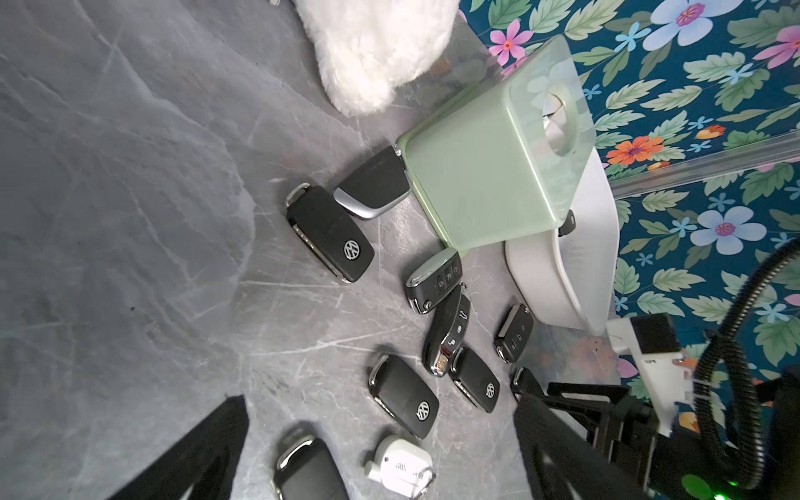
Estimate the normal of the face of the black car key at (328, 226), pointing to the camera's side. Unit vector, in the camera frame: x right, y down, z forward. [0.59, -0.17, -0.79]
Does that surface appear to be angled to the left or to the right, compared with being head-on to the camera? Right.
